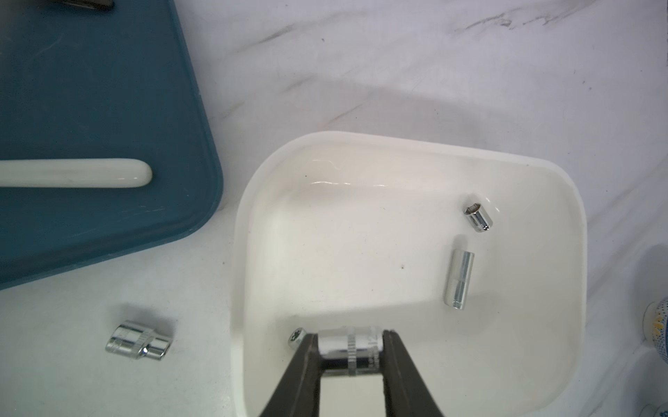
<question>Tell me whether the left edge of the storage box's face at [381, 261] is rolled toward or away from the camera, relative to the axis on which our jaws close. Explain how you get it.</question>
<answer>Normal (right, down, forward): x=0.25, y=0.02, z=-0.97
Line between the fingertips: x=1.00, y=0.00, z=-0.04
Result: toward</answer>
